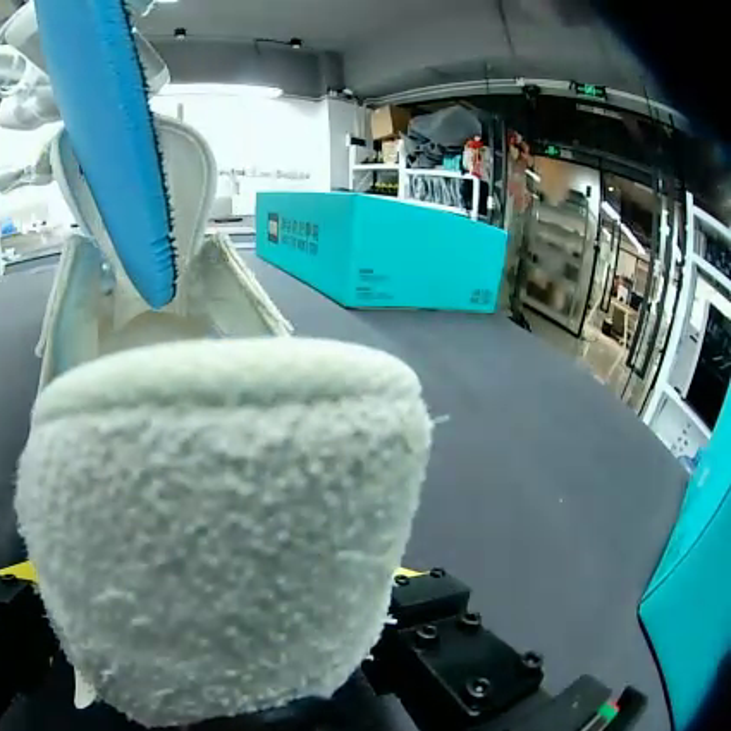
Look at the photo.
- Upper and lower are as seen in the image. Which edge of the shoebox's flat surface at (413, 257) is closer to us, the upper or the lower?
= The upper edge.
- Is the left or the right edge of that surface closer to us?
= The left edge.
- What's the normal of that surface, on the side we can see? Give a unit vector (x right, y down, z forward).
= [0.51, 0.46, -0.73]
